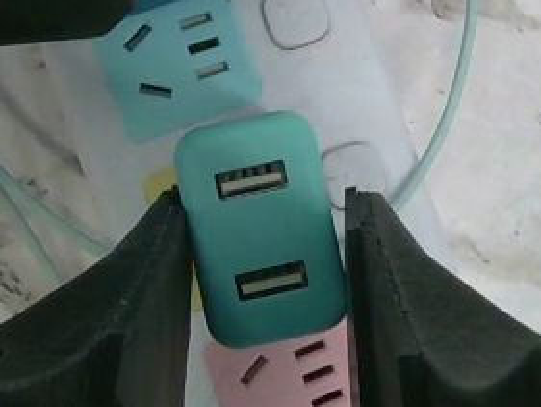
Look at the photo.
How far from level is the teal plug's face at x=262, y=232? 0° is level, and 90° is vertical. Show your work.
Normal (right, down, forward): x=0.01, y=0.06, z=-1.00
Up: x=0.13, y=0.05, z=-0.99
Result: 7°
